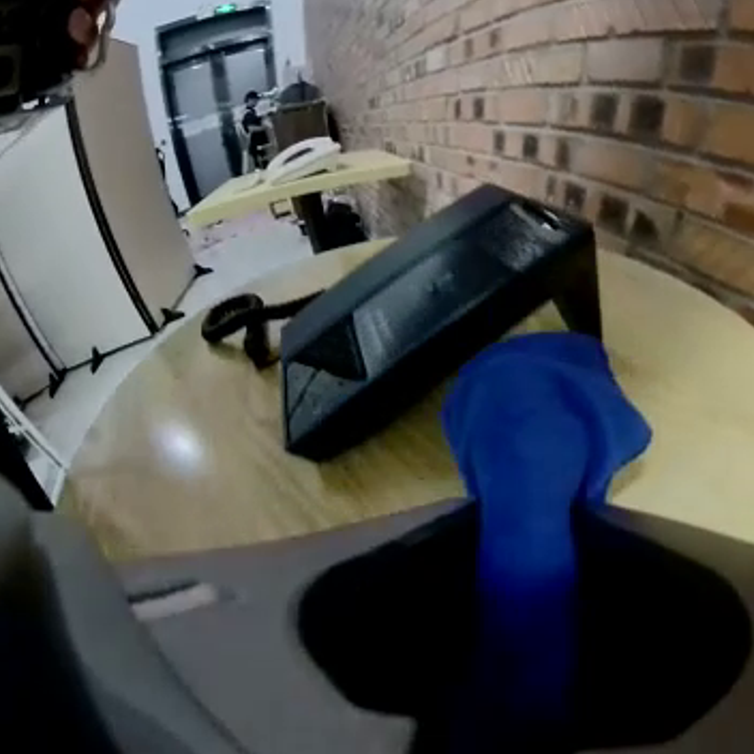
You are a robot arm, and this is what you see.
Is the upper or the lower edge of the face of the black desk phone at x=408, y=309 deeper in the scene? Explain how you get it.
Normal (right, down, forward): x=-0.60, y=-0.50, z=-0.63
Result: the upper edge
